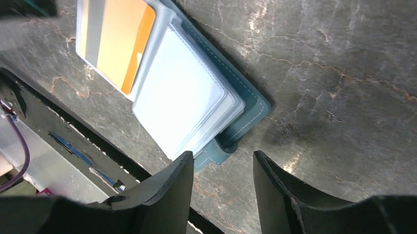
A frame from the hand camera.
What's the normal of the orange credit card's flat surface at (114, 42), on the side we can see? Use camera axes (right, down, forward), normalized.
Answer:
[-0.56, 0.43, -0.71]
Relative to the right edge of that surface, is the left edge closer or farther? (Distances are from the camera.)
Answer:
Farther
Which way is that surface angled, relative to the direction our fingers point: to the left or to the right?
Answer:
Left
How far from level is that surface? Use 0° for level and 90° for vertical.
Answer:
2°
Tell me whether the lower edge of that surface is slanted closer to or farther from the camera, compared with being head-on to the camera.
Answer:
Farther
